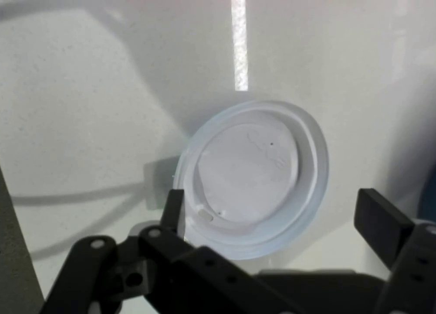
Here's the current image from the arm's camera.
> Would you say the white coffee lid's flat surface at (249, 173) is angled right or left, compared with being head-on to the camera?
right
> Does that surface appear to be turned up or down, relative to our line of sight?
down
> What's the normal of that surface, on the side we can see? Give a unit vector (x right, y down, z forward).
x=0.30, y=0.33, z=-0.90
